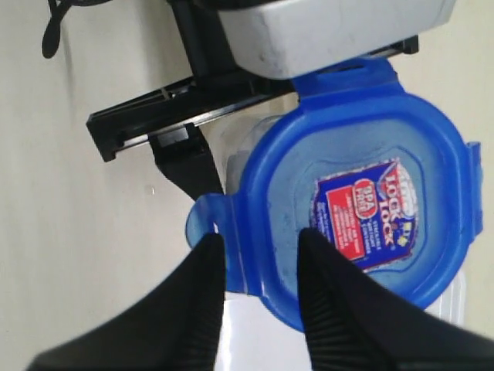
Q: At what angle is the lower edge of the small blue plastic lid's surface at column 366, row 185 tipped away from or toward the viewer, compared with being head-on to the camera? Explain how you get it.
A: Normal (right, down, forward): x=0.24, y=0.19, z=-0.95
Result: 13° away.
